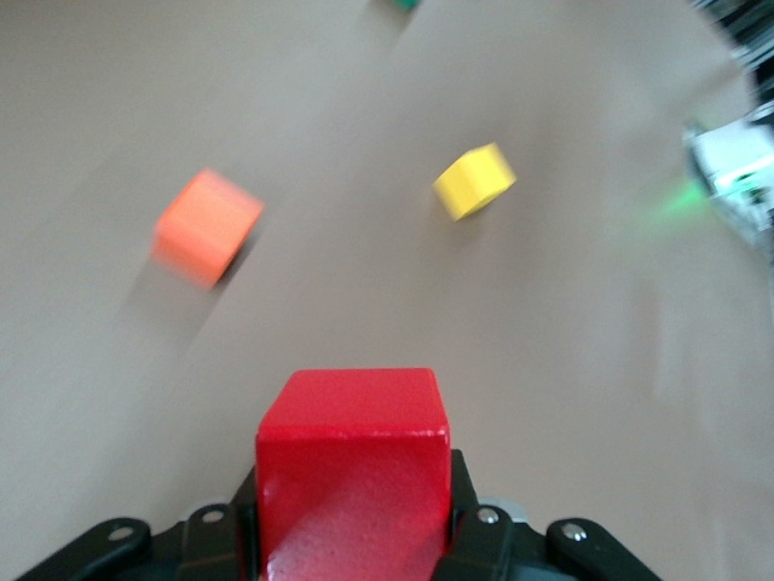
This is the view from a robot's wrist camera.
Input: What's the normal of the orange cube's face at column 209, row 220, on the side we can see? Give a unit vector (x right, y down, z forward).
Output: [0.49, -0.36, -0.79]
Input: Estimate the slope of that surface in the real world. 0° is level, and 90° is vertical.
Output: 1 degree
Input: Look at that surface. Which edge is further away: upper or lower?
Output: the upper edge
